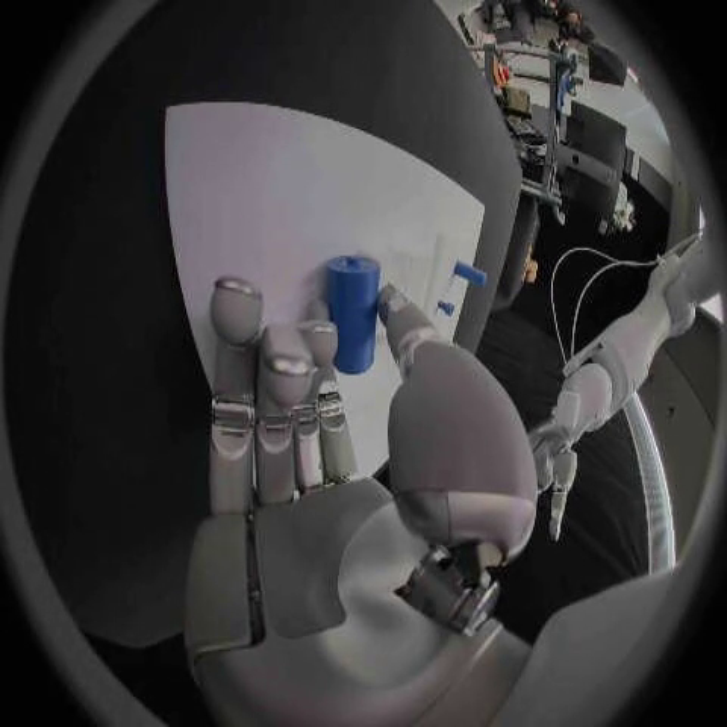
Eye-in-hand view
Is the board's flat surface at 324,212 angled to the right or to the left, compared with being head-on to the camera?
right
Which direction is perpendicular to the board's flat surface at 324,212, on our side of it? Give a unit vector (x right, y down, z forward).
[0.67, 0.46, -0.58]
